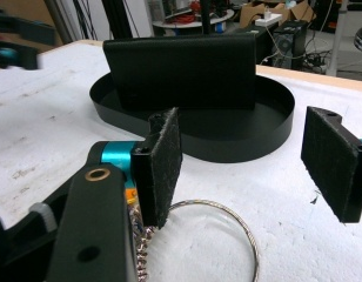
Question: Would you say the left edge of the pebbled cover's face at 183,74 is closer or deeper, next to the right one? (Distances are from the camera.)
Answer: Deeper

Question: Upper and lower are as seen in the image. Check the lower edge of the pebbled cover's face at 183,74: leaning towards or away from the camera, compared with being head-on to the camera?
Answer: Away

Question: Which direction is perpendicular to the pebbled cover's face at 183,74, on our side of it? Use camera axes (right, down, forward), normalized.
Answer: (-0.23, 0.59, -0.78)

